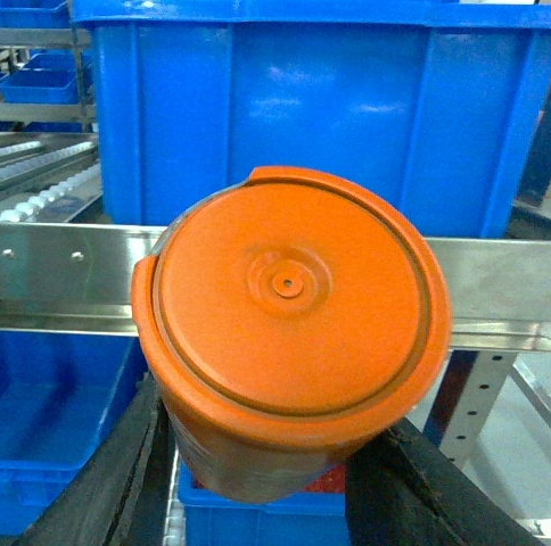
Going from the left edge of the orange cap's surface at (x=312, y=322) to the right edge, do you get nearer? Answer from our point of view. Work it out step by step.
Normal (right, down, forward): [0.17, -0.37, -0.91]
Result: No
